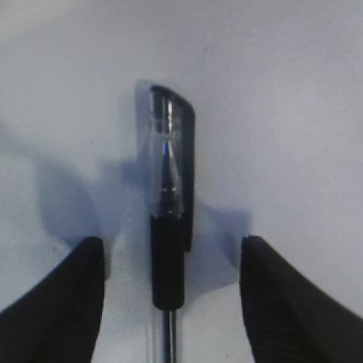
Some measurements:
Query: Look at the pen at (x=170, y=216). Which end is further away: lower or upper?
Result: lower
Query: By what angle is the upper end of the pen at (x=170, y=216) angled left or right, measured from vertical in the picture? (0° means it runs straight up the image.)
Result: 2 degrees right
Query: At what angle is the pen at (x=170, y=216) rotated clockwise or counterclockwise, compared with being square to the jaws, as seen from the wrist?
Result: 1 degree clockwise
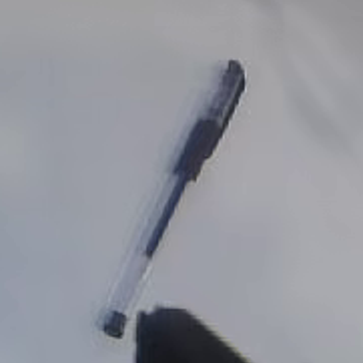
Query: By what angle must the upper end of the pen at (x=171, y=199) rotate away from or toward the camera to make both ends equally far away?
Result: turn it 25 degrees toward the camera
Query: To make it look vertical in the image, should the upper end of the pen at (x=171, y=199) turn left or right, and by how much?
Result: turn it 27 degrees left
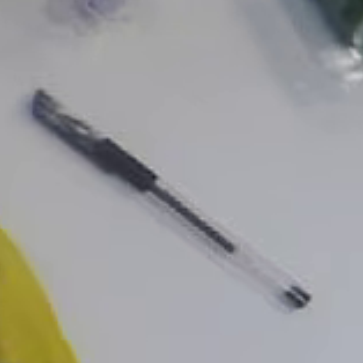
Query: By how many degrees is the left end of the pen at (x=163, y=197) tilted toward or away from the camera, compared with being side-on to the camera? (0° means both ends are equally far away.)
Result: 8 degrees toward
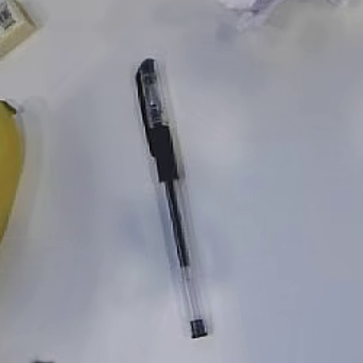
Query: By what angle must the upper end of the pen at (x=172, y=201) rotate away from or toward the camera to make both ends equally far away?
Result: turn it 11 degrees toward the camera
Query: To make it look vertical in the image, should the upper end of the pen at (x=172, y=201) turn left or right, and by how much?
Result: turn it 11 degrees right
